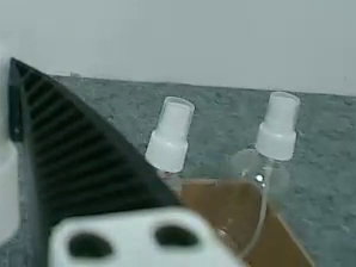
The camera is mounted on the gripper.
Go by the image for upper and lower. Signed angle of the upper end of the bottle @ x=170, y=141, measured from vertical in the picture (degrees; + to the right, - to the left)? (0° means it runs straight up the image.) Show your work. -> Ends: upper x=181, y=98; lower x=160, y=187
Result: 13
